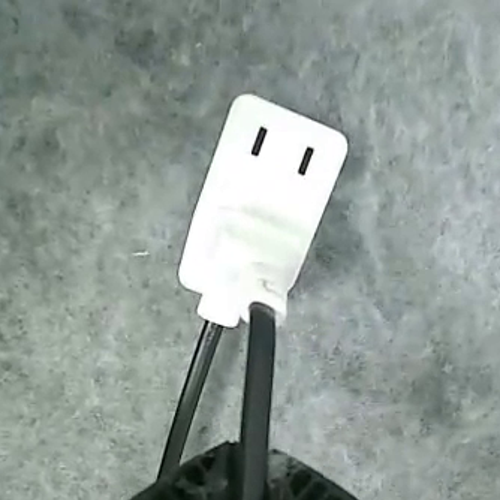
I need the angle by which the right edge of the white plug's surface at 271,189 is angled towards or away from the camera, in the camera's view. 3° away from the camera
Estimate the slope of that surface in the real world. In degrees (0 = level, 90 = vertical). 7°
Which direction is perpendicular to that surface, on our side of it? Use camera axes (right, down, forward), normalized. (0.02, 0.10, -0.99)
